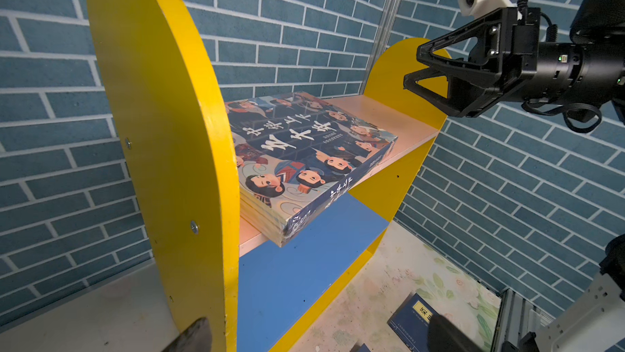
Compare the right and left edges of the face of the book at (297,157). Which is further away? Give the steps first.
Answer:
Normal (right, down, forward): [0.18, -0.82, -0.54]
Result: right
